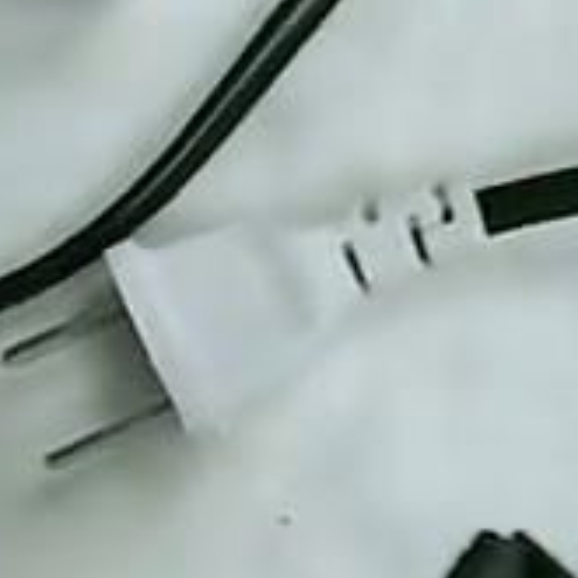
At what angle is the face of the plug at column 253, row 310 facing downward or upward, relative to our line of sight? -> upward by 6 deg
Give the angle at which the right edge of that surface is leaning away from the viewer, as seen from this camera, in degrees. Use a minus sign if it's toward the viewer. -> 1
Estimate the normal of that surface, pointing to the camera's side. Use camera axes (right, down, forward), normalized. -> x=0.04, y=-0.11, z=-0.99
